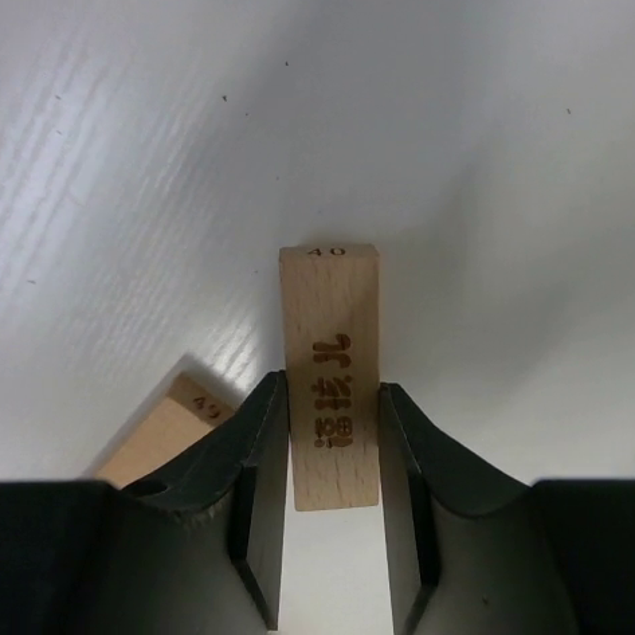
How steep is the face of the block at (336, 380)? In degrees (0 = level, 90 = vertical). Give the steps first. Normal (right, down, forward): (0.07, 0.29, -0.95)
Up: (-0.02, 0.35, -0.94)
Result: 6°.
